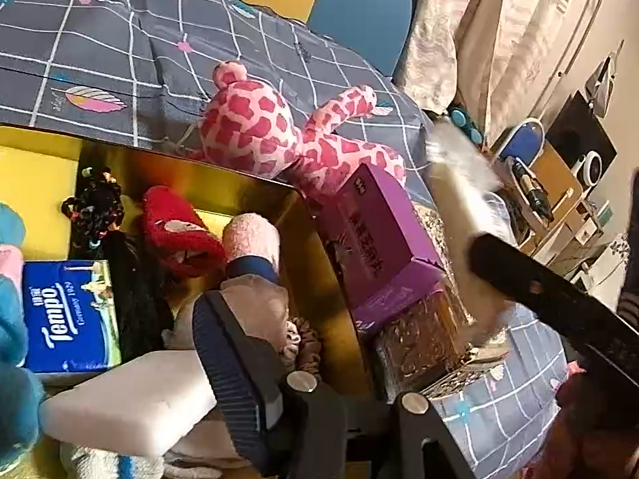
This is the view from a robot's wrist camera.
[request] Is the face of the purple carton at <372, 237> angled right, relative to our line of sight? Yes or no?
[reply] No.
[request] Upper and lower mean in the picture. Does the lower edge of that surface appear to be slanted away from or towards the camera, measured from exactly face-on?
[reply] Towards.
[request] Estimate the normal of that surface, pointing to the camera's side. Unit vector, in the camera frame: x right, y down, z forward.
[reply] (-0.71, -0.23, -0.67)
